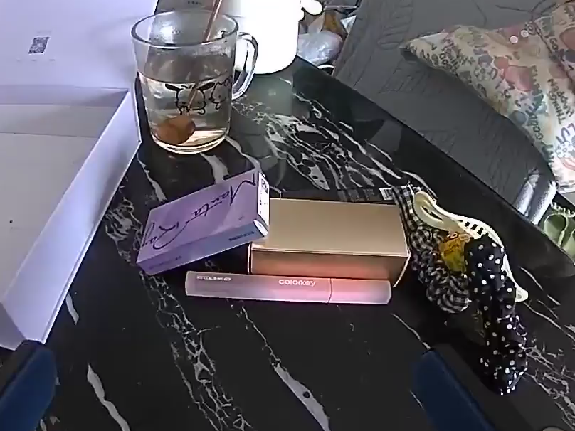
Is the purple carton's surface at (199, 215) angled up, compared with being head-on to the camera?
yes

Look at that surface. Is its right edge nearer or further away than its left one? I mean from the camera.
nearer

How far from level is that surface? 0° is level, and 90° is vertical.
30°

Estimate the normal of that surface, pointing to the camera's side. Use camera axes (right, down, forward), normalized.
x=-0.41, y=-0.63, z=-0.66

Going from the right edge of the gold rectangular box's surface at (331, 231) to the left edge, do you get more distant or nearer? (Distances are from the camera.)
nearer

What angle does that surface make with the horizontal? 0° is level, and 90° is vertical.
3°

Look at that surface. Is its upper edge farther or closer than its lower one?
farther

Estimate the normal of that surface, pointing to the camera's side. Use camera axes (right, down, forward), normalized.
x=0.08, y=-0.66, z=-0.75

